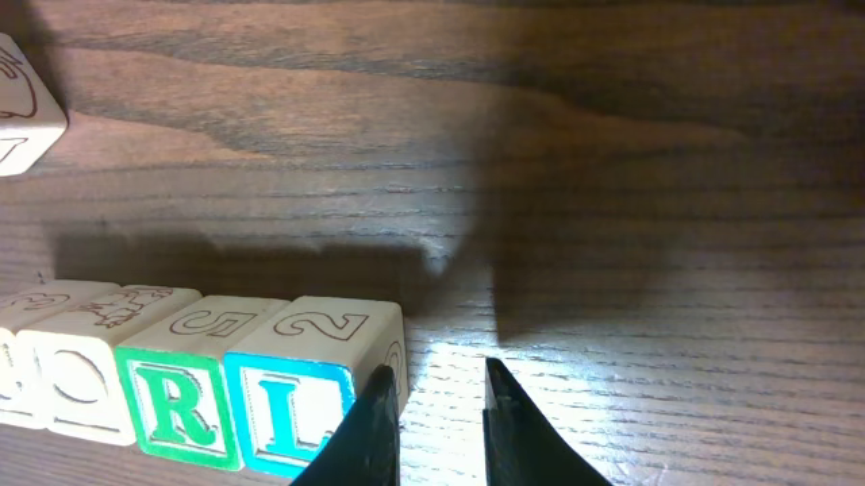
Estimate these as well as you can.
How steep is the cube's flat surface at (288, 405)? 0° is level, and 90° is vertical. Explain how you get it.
Normal (right, down, forward): (-0.23, 0.26, -0.94)
Up: (-0.25, 0.27, -0.93)
Result: 1 degree
